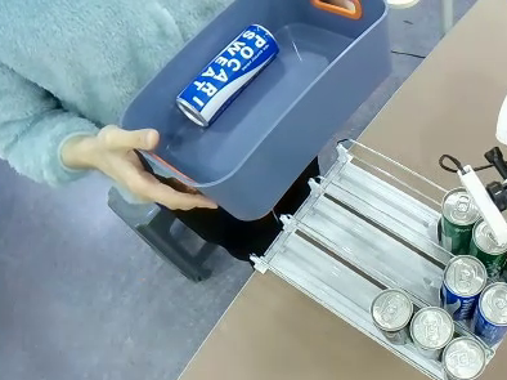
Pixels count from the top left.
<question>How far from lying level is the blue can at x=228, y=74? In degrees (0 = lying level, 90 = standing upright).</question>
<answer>1 degree</answer>
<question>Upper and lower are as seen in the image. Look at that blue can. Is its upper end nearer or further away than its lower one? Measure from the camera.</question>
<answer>further away</answer>
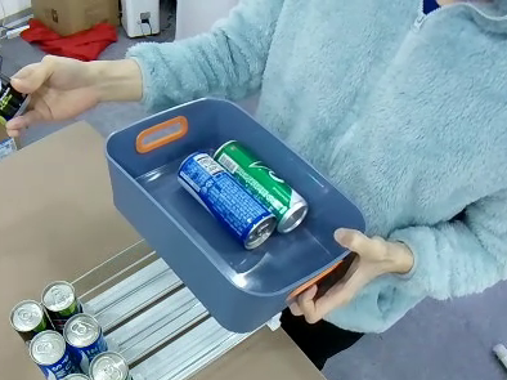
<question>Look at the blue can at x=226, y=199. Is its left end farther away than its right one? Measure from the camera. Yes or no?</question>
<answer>yes</answer>
